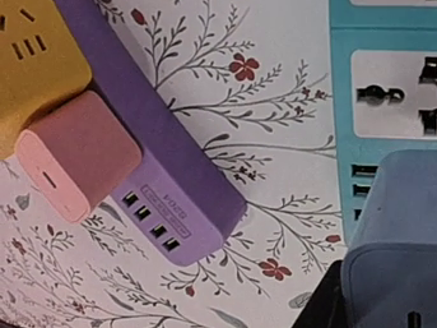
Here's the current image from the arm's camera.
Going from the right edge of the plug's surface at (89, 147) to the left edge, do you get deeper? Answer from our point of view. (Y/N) N
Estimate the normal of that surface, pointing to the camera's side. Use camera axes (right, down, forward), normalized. x=0.65, y=-0.42, z=-0.63
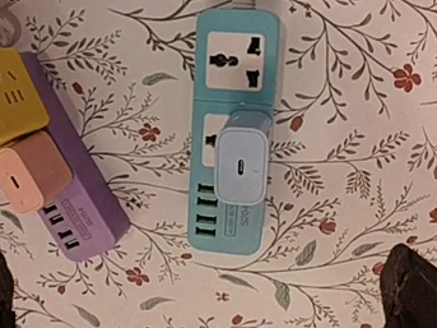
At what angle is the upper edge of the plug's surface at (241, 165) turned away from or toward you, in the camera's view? 21° toward me
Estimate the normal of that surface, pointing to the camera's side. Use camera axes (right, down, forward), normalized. x=-0.15, y=0.36, z=-0.92
